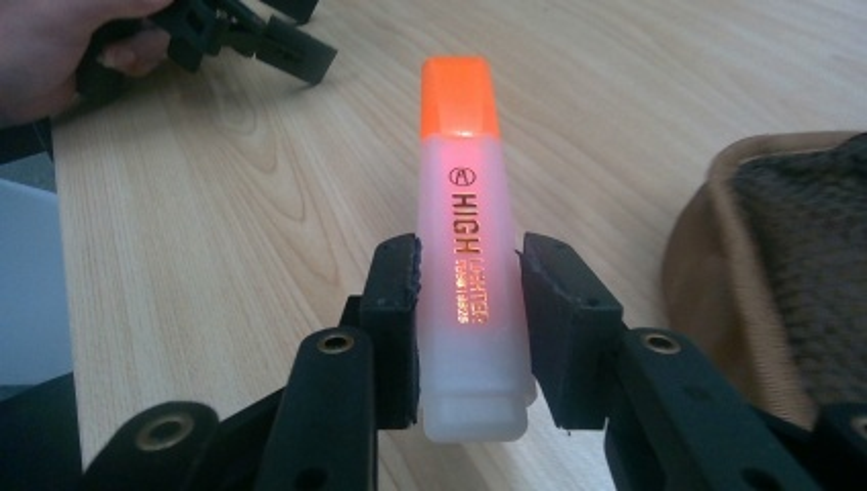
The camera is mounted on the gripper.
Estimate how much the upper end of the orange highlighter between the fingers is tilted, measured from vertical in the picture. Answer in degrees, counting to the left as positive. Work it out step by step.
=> Ends: upper (x=458, y=56); lower (x=479, y=441)
Result: 3
